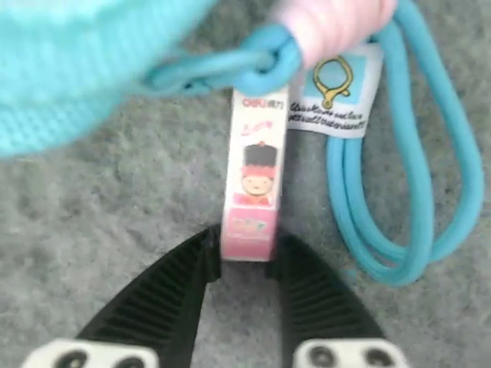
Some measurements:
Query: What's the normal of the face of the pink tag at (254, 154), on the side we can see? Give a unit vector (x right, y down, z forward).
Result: x=0.02, y=0.20, z=-0.98
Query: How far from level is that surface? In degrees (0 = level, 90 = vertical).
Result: 4°
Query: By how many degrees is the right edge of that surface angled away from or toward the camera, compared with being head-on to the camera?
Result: away from the camera by 2°
